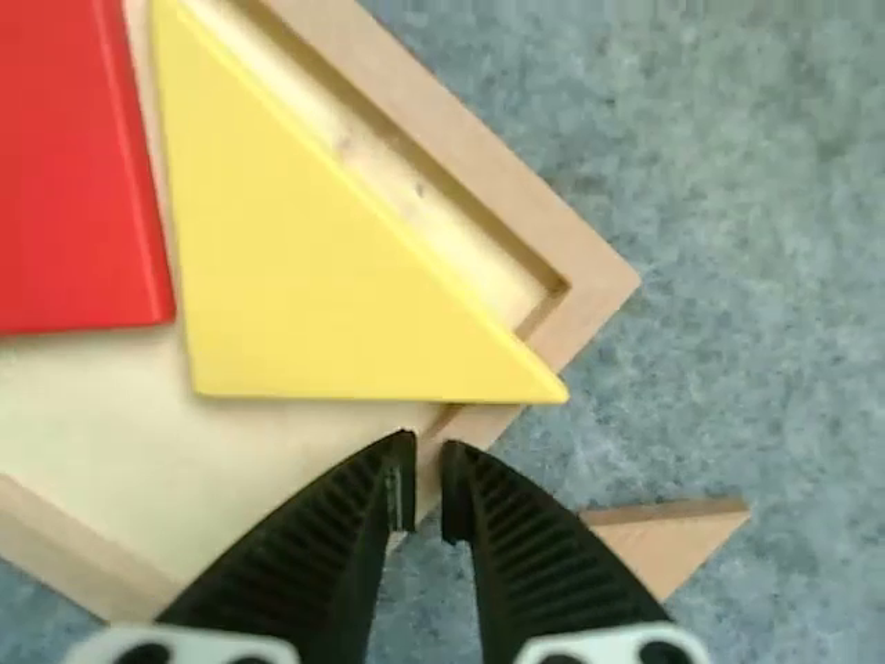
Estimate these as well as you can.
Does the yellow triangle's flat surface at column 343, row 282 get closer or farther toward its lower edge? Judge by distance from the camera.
farther

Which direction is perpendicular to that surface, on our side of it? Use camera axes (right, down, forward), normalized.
(-0.07, 0.23, -0.97)

